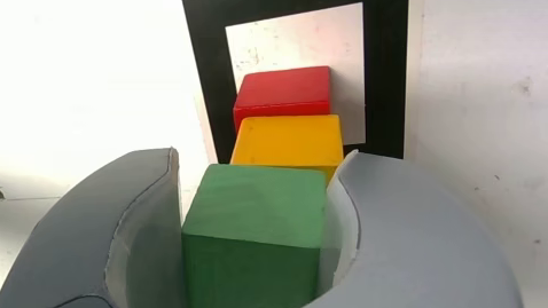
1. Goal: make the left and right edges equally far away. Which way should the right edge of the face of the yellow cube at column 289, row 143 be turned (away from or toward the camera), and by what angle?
Turn it away from the camera by 7 degrees.
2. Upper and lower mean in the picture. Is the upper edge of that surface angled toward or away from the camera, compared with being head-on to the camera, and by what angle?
Away by 59 degrees.
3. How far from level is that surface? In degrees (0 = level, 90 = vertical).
88 degrees.
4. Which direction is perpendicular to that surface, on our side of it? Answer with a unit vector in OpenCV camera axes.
(-0.08, -0.84, -0.54)
